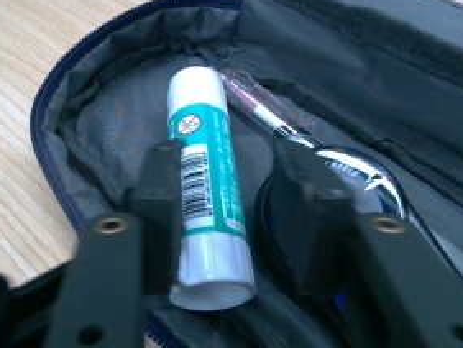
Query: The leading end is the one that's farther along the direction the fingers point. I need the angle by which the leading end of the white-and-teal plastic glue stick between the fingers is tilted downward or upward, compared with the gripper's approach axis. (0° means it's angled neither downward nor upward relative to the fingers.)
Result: 34 degrees up
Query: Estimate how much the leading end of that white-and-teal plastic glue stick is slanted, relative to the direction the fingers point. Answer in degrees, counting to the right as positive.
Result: -7
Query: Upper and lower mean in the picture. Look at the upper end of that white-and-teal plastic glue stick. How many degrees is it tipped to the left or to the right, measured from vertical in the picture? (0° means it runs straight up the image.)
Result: 8 degrees left
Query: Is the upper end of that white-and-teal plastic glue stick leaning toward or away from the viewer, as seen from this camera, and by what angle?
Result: 37 degrees away
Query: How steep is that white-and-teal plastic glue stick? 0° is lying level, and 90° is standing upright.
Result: 3 degrees
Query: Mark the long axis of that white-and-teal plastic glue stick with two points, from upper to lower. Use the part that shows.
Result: [192, 67] and [226, 308]
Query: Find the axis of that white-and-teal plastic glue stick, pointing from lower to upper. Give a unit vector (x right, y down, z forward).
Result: [-0.15, -0.81, 0.56]
